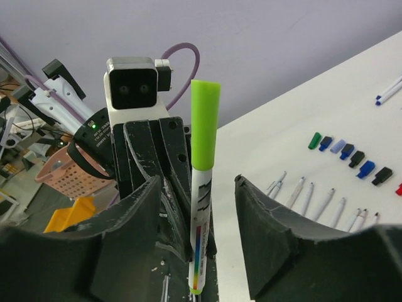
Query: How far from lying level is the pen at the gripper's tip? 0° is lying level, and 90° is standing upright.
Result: 55 deg
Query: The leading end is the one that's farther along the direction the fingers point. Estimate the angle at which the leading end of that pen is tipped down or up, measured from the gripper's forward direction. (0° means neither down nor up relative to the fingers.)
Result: up by 68 deg
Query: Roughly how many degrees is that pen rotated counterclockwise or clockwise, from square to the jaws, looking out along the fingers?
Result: clockwise by 2 deg
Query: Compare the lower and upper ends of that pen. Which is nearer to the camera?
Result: upper
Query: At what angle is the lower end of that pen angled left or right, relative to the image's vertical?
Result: left by 2 deg
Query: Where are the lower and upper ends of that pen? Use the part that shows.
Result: [196, 294] and [205, 80]
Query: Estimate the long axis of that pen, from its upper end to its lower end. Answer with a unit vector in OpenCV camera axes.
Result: (-0.03, 0.88, 0.48)
